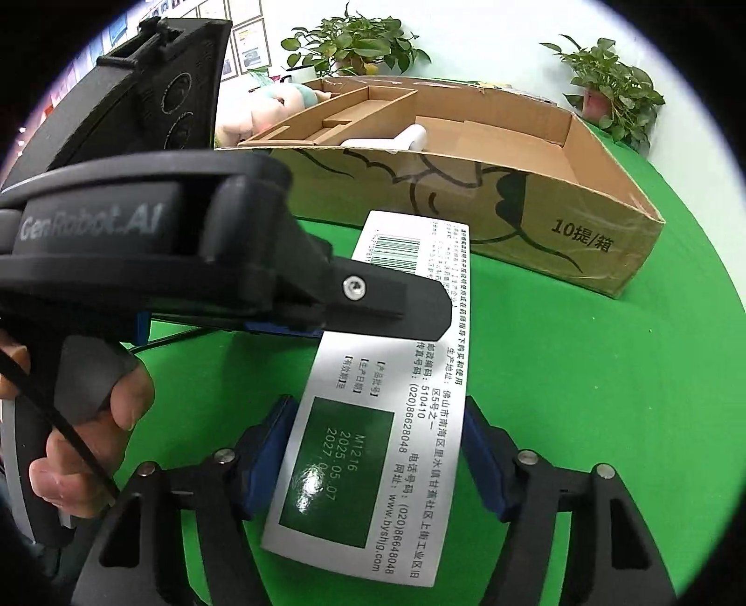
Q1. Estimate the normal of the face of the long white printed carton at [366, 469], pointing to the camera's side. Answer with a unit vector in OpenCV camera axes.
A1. (-0.02, -0.55, -0.84)

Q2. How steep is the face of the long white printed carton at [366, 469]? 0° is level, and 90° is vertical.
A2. 4°

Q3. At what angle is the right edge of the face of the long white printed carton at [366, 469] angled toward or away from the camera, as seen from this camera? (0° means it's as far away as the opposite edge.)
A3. 3° toward the camera

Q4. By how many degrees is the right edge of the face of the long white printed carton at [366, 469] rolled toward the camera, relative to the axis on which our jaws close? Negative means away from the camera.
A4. 1

